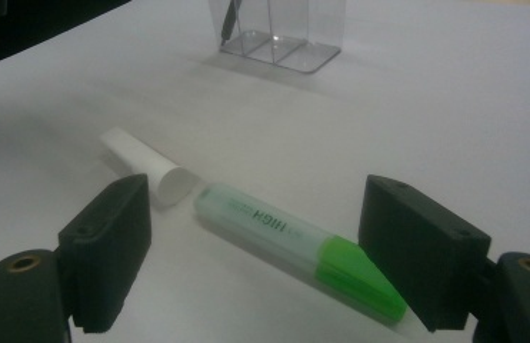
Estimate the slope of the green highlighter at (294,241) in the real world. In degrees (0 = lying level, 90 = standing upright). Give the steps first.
Ends: right (408,303); left (201,191)
Axis, left to right (right, down, forward): [0.83, 0.36, -0.44]
Up: [-0.08, -0.69, -0.72]
Result: 0°.
